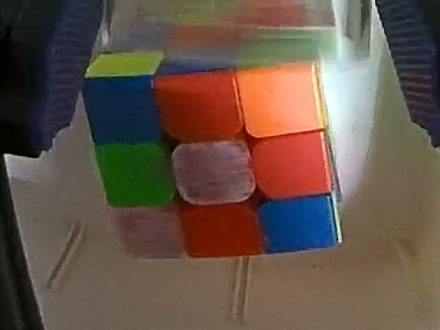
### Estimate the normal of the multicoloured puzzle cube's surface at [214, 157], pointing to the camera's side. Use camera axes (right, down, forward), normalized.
[-0.10, 0.49, -0.86]

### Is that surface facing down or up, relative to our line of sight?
down

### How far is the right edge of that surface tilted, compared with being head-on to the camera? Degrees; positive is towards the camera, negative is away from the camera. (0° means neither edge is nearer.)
7

